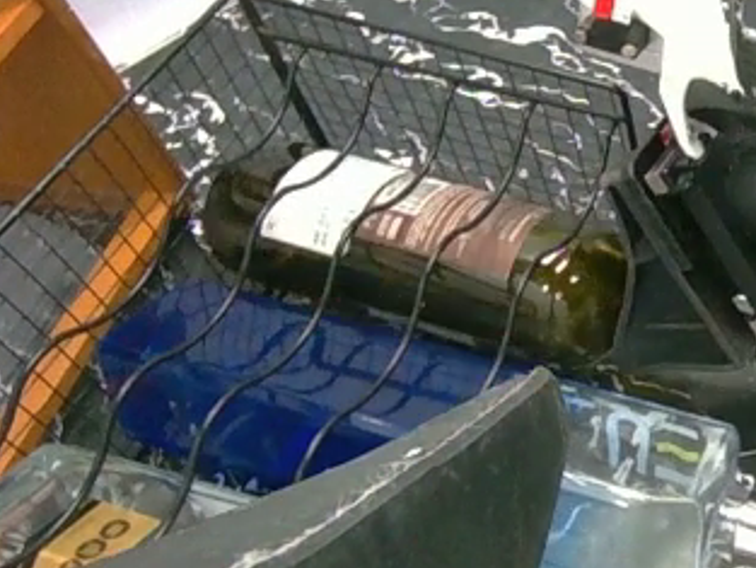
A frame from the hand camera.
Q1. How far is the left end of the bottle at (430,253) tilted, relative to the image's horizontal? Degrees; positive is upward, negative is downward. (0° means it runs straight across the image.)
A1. 17

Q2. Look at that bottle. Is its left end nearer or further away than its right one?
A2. further away

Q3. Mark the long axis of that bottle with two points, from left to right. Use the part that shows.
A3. (209,186) and (623,311)

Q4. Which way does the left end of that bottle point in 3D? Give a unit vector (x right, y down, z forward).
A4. x=-0.83, y=-0.28, z=0.48

